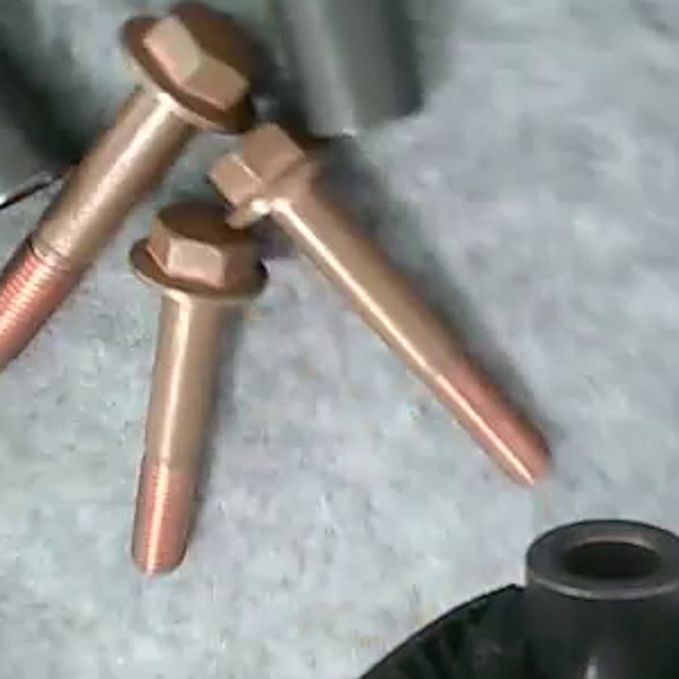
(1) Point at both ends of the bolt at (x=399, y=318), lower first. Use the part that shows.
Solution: (x=542, y=475) and (x=239, y=140)
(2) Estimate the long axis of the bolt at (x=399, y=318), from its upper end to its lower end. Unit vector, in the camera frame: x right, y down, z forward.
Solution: [0.65, 0.72, 0.24]
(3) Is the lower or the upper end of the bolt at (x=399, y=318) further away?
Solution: lower
